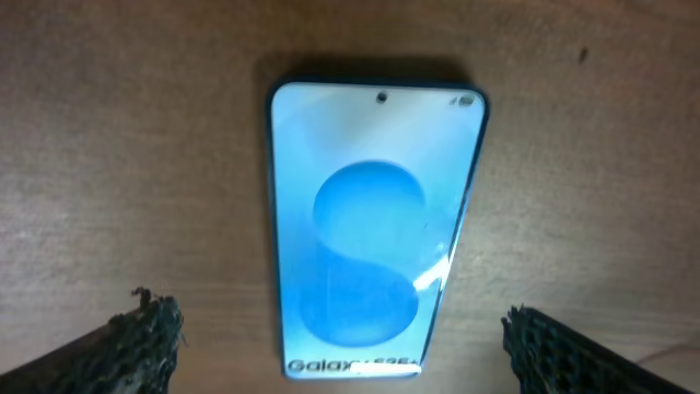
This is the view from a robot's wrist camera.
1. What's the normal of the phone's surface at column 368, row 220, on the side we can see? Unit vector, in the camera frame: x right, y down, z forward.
(0.06, 0.50, -0.87)
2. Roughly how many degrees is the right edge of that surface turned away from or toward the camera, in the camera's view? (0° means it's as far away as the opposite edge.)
Away by 7 degrees
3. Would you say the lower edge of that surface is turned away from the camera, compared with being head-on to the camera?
Yep
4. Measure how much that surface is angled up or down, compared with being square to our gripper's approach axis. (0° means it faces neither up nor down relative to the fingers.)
Down by 4 degrees
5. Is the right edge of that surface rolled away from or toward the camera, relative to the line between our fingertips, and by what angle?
Away by 4 degrees
